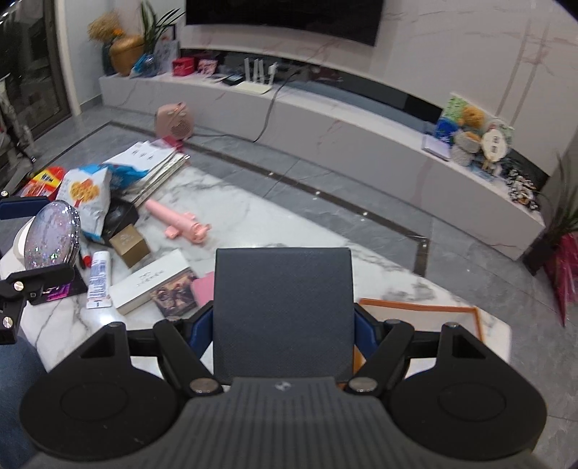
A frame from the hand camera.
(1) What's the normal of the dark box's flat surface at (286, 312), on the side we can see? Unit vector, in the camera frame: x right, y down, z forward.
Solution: (0.00, -0.28, -0.96)
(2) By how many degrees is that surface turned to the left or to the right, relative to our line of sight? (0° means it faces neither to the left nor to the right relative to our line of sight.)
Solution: left by 1 degree
